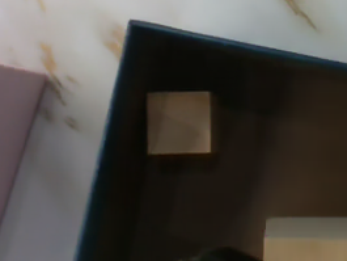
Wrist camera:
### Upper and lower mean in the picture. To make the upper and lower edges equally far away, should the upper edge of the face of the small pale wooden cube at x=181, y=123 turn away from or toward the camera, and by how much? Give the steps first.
Normal (right, down, forward): x=-0.26, y=0.02, z=-0.96
Result: Turn it 1° away from the camera.

